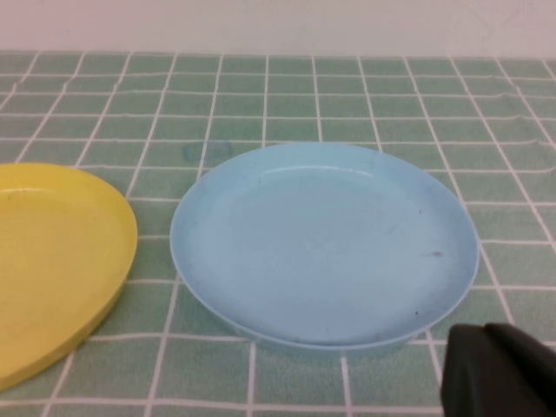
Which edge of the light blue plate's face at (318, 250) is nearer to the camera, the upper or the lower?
Lower
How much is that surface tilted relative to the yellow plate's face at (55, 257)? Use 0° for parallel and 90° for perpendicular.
1°
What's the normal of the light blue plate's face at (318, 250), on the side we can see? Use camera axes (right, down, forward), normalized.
x=0.01, y=-0.74, z=-0.68
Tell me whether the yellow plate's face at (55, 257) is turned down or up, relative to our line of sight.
Up
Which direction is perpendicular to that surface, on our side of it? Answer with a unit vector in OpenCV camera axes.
x=0.00, y=-0.73, z=-0.68
